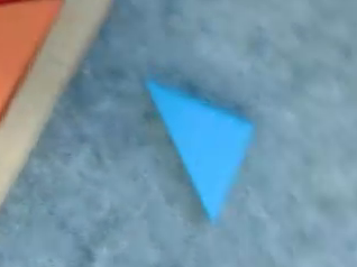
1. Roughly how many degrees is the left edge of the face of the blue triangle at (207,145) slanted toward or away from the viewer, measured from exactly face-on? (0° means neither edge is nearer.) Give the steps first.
Normal (right, down, forward): [-0.06, 0.19, -0.98]
Result: 0°.
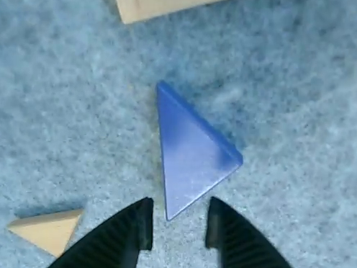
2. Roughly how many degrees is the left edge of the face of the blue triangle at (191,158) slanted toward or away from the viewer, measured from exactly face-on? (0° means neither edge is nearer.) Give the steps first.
Normal (right, down, forward): [-0.16, 0.33, -0.93]
Result: 8° away from the viewer.
